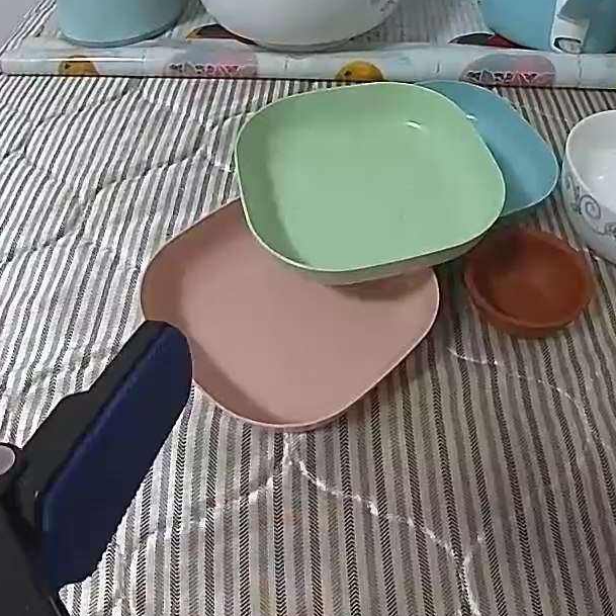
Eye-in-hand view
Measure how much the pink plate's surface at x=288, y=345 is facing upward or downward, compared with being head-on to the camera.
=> Up by 29°
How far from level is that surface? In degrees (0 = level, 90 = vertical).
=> 4°
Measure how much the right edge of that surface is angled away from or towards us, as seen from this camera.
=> Towards by 7°
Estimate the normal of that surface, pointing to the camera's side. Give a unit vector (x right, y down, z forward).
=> x=-0.08, y=-0.54, z=-0.84
